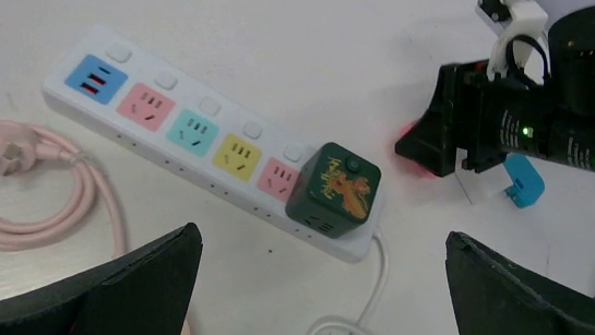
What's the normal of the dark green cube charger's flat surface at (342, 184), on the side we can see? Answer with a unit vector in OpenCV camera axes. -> (0.33, -0.36, -0.87)
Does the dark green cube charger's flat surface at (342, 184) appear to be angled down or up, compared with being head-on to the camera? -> up
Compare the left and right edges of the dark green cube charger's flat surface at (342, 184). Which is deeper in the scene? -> right
